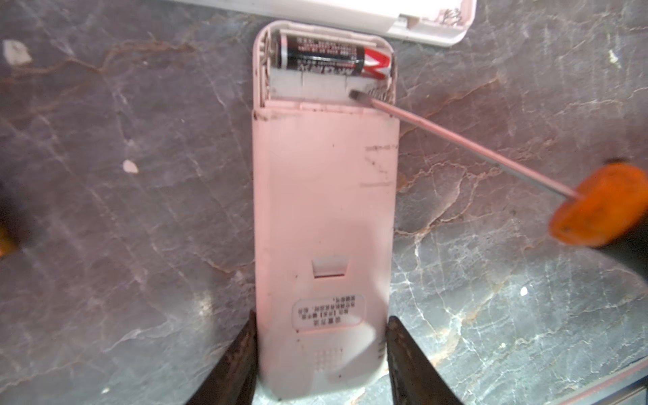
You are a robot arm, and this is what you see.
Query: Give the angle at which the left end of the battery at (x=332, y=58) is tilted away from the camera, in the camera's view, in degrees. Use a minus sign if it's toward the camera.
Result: -13
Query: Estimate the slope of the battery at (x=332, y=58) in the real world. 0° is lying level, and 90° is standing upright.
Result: 1 degree
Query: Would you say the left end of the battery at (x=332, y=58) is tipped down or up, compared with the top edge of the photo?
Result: up
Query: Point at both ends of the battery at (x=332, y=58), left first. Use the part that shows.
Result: (x=272, y=49) and (x=392, y=66)
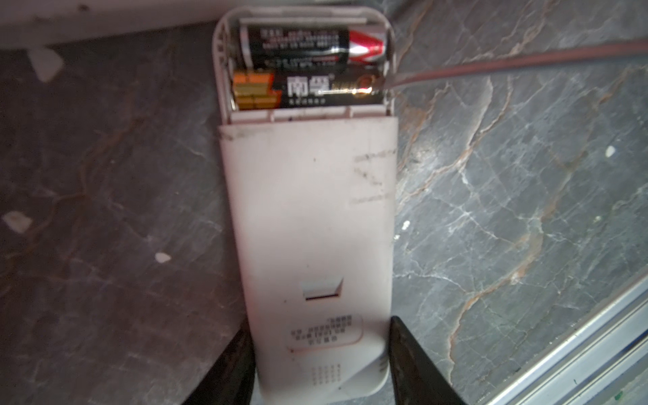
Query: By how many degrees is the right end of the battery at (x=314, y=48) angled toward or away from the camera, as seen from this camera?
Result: 7 degrees away from the camera
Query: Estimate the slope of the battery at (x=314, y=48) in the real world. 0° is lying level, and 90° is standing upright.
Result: 2 degrees
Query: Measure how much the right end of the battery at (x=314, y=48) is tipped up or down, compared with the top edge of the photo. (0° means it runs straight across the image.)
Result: 3 degrees up
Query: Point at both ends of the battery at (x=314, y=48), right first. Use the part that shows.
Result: (x=387, y=44) and (x=241, y=51)
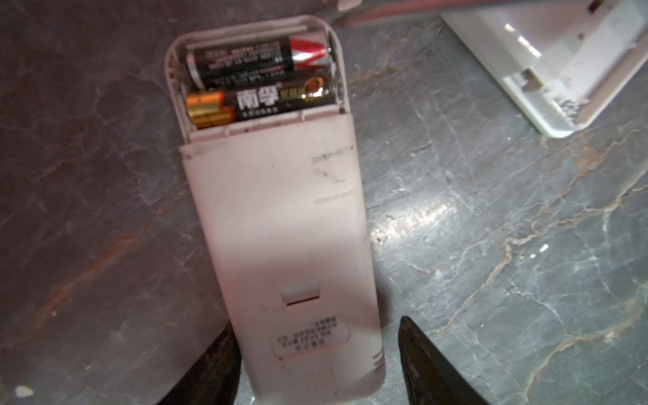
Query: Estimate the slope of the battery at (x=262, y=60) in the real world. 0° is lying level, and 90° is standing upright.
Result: 1 degree
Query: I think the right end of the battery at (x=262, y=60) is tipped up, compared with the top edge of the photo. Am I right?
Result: yes
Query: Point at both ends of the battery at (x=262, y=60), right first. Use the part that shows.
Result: (x=330, y=45) and (x=190, y=77)
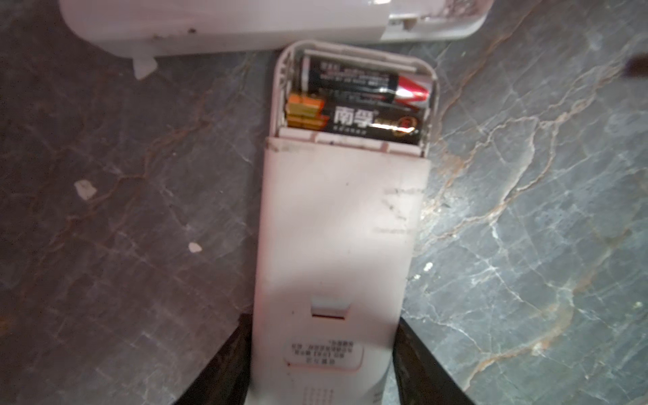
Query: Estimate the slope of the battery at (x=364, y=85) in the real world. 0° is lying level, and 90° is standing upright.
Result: 1 degree
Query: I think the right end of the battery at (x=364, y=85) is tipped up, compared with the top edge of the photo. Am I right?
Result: no
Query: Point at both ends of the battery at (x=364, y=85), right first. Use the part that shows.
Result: (x=432, y=97) and (x=300, y=74)
